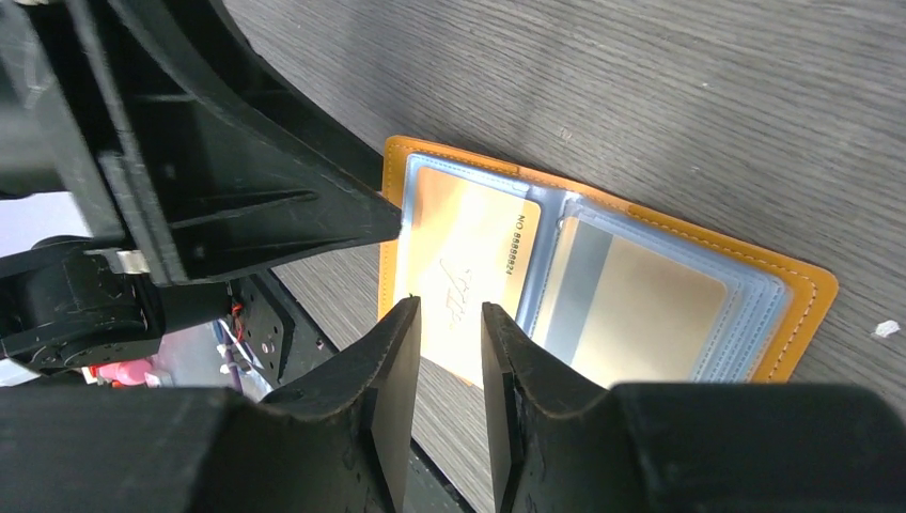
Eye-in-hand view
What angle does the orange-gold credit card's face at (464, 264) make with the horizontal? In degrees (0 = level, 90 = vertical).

11°

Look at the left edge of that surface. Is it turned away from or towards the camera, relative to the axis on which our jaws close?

away

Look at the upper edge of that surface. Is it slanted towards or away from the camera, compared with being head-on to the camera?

towards

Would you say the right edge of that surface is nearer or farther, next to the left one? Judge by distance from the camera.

nearer

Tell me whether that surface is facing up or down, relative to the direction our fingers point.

up

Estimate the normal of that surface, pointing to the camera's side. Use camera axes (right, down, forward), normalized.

(-0.54, 0.30, -0.79)

